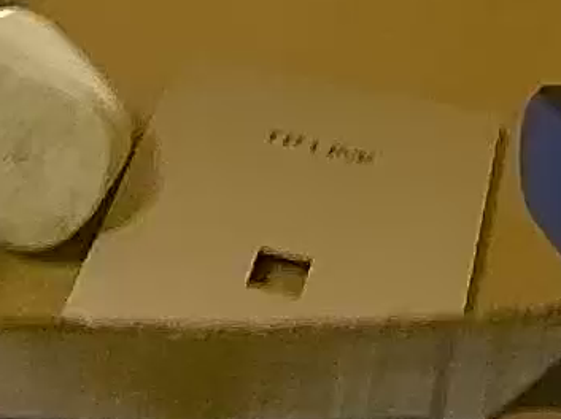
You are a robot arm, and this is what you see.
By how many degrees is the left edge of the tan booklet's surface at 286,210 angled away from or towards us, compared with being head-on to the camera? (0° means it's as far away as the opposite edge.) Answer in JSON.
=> {"direction": "towards", "degrees": 5}
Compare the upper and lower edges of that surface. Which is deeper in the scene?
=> the upper edge
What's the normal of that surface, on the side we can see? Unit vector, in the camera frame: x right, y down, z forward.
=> x=0.06, y=-0.61, z=-0.79
